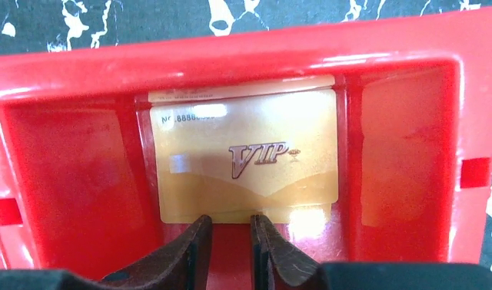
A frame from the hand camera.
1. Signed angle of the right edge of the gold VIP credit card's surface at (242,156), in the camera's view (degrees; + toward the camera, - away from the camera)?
2
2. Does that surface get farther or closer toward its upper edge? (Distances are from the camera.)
closer
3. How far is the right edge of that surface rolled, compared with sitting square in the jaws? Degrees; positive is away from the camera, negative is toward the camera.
-3
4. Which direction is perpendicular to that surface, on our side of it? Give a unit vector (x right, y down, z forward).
x=-0.02, y=0.17, z=-0.98
